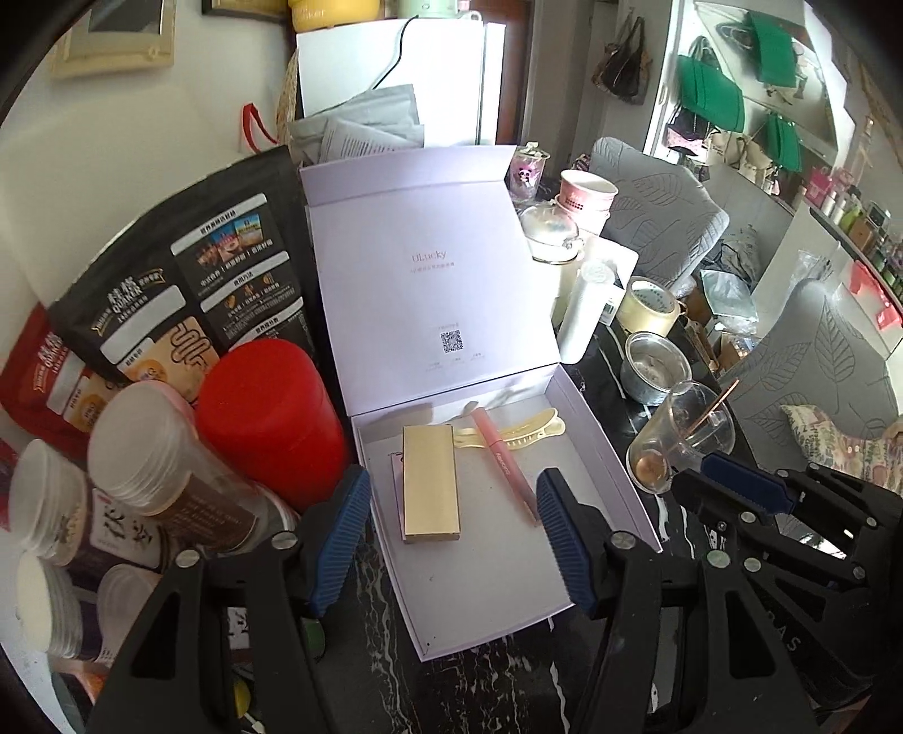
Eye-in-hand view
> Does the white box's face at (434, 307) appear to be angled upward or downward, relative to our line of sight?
up
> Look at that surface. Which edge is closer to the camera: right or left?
left
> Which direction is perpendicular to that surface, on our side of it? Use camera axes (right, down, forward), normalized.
x=0.20, y=-0.10, z=-0.97
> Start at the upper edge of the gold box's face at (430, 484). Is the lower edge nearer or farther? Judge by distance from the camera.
nearer
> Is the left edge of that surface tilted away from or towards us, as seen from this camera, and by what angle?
towards by 2 degrees
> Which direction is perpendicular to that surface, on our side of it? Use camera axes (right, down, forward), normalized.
x=0.09, y=-0.63, z=-0.77
